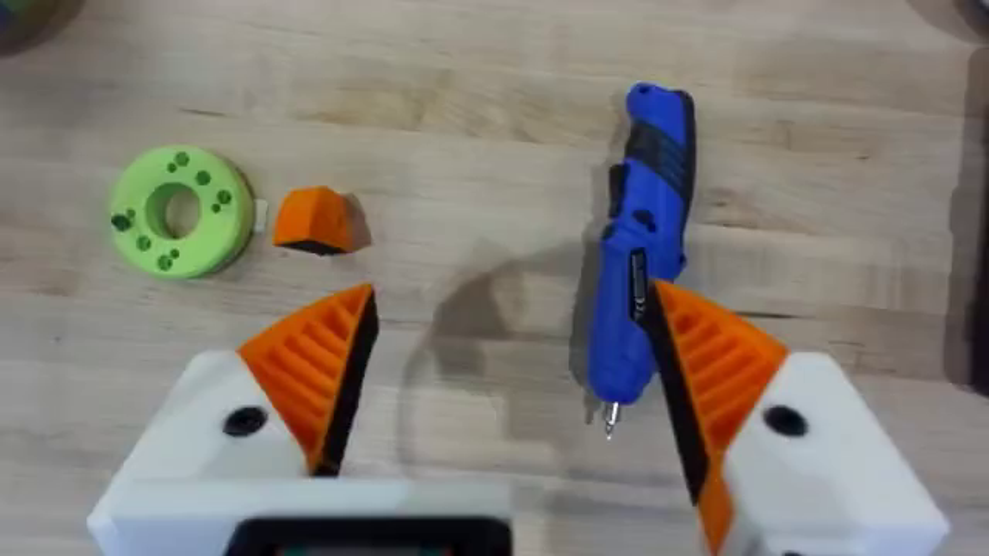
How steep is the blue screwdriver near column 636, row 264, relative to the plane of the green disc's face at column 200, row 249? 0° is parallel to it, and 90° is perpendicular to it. 2 degrees
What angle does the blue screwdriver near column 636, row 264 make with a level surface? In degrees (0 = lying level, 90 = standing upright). 2 degrees
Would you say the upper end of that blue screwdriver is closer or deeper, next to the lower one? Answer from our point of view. Deeper
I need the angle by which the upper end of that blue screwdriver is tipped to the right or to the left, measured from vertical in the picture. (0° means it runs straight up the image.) 11 degrees right
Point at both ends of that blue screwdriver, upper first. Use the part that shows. column 669, row 85 and column 604, row 437
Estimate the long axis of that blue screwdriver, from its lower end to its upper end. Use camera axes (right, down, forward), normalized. x=0.20, y=-0.98, z=0.08
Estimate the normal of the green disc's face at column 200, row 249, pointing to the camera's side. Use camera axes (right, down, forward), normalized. x=-0.03, y=-0.04, z=-1.00
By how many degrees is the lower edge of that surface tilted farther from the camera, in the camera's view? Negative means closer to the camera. -6
